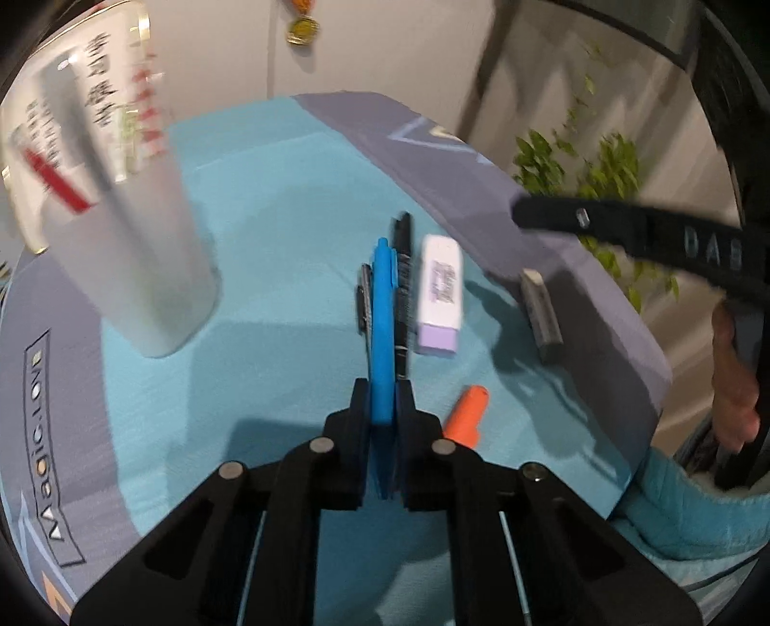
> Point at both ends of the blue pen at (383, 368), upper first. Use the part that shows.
(384, 238) and (382, 498)
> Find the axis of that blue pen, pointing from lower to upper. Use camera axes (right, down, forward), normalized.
(0.01, -0.86, 0.51)
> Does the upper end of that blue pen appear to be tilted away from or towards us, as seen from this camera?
Away.
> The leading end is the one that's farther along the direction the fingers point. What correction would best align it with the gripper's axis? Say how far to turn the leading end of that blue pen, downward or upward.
Turn it down by 44°.
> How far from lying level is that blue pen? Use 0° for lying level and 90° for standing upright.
2°.
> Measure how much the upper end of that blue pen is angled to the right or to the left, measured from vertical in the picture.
Right by 1°.
